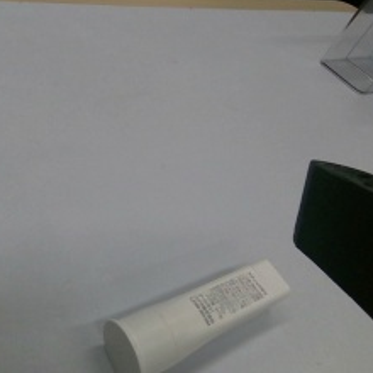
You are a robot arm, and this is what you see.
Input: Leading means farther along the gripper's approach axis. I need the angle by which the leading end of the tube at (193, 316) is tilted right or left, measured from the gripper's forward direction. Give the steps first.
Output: Ends: right (281, 274); left (108, 357)
Axis, left to right (right, down, forward): [0.73, -0.20, 0.65]
Fingers: [-0.23, -0.34, 0.91]
Result: right by 61°
